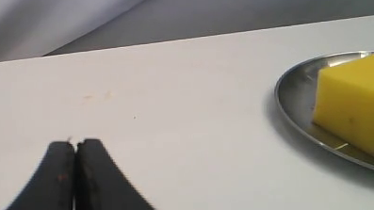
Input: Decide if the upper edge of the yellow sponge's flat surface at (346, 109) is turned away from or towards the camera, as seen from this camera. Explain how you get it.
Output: Normal (right, down, forward): [-0.84, 0.28, -0.46]
Result: towards the camera
